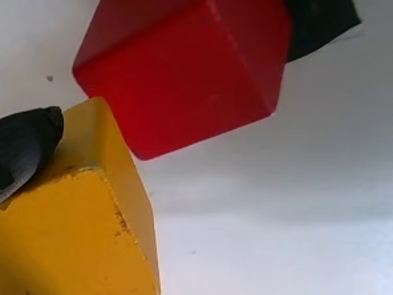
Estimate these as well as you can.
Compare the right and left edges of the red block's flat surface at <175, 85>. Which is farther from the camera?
left
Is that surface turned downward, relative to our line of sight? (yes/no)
yes
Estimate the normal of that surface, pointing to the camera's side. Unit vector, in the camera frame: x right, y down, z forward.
[-0.18, 0.68, -0.71]
